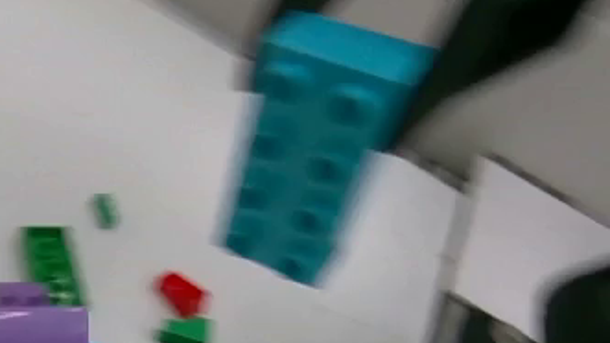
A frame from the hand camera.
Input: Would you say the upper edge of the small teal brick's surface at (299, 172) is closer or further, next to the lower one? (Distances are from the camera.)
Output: closer
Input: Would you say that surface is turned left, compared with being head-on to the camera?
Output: yes
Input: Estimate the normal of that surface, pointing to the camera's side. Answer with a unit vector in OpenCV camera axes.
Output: x=-0.28, y=0.51, z=-0.81
